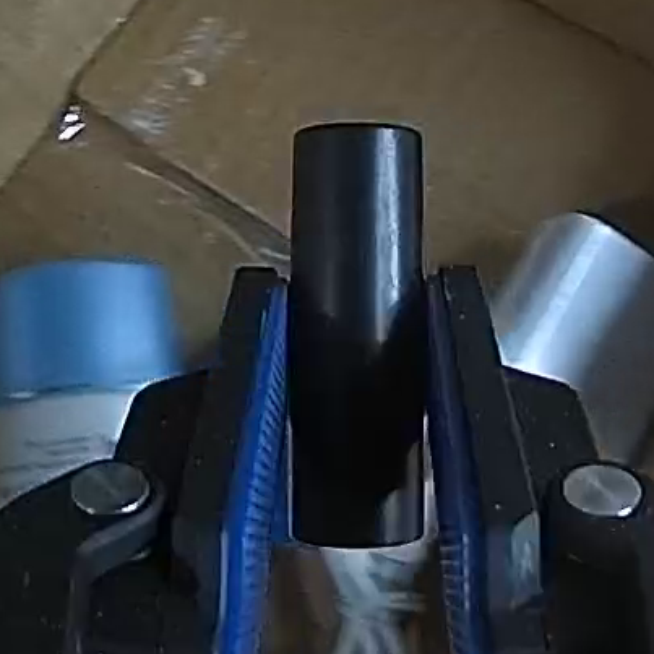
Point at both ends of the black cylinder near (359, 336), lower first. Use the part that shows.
(366, 547) and (352, 124)
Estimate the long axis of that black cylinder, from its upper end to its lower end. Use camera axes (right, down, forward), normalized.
x=0.03, y=1.00, z=0.02
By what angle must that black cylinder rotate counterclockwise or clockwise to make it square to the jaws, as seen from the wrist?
turn it CW by 2°
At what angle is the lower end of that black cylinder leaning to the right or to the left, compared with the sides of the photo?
right by 2°
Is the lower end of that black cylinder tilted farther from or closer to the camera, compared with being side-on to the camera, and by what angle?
farther by 2°
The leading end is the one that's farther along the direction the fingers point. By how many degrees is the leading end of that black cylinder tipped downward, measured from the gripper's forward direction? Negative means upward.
-60
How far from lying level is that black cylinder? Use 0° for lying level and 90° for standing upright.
12°
